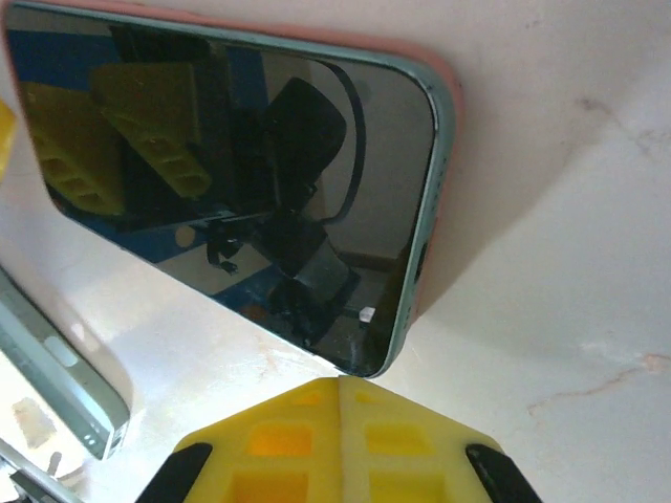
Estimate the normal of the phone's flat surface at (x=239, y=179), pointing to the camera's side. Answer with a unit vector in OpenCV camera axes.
x=-0.49, y=0.36, z=-0.79
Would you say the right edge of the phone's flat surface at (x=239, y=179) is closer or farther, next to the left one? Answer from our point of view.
Closer.
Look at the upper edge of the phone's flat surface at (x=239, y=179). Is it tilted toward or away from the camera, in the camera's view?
Toward.
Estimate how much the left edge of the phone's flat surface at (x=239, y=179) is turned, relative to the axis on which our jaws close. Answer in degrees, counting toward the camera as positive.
-29
